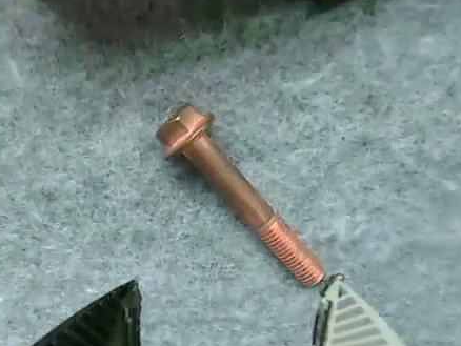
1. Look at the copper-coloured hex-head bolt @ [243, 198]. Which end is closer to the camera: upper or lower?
upper
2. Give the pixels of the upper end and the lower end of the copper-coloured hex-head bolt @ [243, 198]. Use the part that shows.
[169, 118] and [319, 281]
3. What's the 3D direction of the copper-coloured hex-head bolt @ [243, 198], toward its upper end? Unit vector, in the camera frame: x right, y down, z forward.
x=-0.65, y=-0.72, z=-0.26
